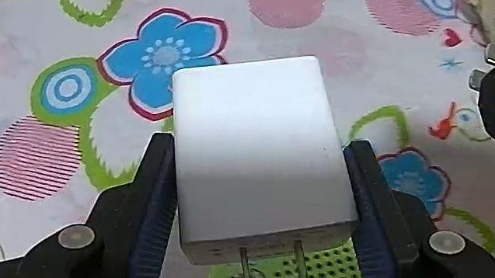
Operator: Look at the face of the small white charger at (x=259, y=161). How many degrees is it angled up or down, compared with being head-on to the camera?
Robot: up by 23 degrees
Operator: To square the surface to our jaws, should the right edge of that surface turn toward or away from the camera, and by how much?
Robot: turn it away from the camera by 1 degree
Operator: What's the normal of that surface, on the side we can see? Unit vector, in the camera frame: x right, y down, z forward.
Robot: x=-0.02, y=-0.43, z=-0.90
